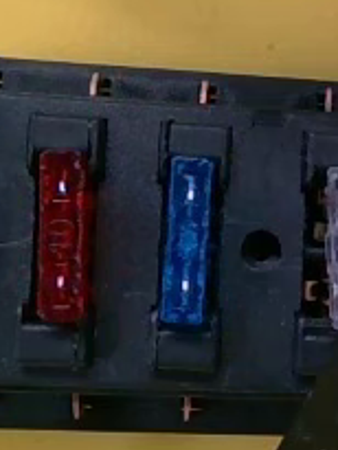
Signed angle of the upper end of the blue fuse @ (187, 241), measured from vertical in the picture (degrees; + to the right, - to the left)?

5

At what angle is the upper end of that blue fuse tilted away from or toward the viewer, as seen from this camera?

6° away from the viewer

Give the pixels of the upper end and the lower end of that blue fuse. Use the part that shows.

(194, 157) and (180, 326)

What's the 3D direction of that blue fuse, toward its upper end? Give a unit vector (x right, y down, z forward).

(0.08, -0.99, 0.12)

